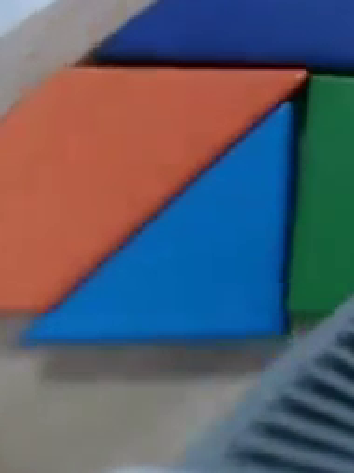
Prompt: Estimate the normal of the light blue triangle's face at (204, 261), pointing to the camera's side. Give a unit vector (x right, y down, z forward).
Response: x=-0.33, y=-0.04, z=-0.94

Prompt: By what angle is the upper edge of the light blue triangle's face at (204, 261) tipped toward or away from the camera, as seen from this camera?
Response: 1 deg away

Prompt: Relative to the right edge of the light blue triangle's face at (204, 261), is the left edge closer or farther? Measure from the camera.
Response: farther

